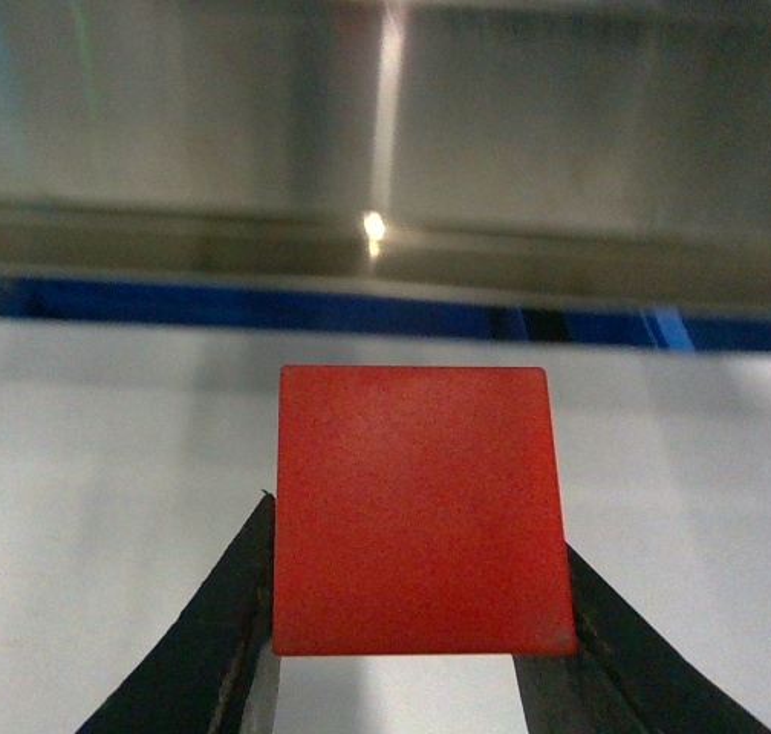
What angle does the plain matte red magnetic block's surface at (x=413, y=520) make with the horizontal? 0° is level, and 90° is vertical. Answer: 17 degrees.
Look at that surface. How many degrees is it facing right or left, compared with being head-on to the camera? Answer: 5 degrees right.
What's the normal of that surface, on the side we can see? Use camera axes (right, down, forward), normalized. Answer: [0.05, -0.33, -0.94]
